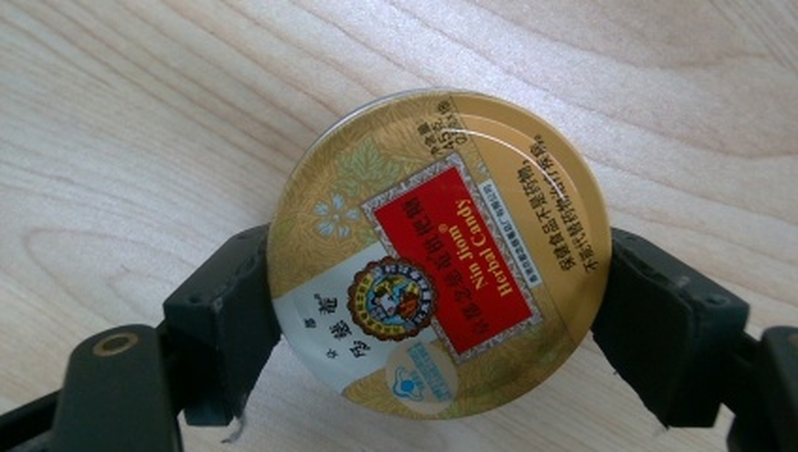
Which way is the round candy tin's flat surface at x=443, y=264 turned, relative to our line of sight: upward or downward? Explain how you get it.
Normal (right, down, forward): [0.04, 0.26, -0.96]
Result: Downward

